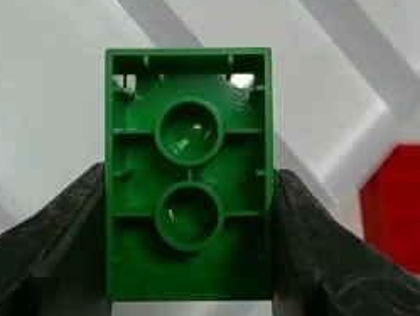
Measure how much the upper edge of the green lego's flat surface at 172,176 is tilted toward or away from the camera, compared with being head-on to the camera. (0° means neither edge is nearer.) 3° away
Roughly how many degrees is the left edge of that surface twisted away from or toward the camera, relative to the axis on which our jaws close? 2° toward
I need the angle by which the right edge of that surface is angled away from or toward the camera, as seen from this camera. 3° toward
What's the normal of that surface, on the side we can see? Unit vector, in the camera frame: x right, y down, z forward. x=0.01, y=-0.09, z=-1.00
